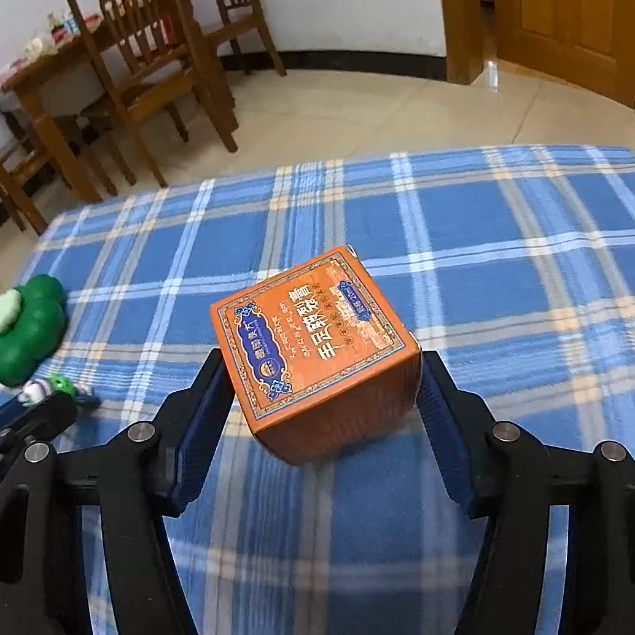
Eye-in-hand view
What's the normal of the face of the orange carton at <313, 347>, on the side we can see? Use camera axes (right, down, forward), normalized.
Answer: x=-0.19, y=-0.51, z=-0.84
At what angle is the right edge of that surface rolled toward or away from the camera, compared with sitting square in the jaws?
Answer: toward by 10°
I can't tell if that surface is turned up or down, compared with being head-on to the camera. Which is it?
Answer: up
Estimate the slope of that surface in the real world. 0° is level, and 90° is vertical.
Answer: 4°
